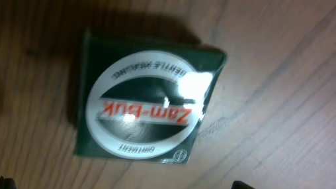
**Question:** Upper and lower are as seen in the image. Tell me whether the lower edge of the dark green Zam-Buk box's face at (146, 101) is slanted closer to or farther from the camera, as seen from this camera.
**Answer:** farther from the camera

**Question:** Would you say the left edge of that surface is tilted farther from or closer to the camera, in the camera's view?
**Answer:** closer to the camera

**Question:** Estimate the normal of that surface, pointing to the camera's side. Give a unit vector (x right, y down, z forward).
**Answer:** x=0.30, y=0.36, z=-0.88

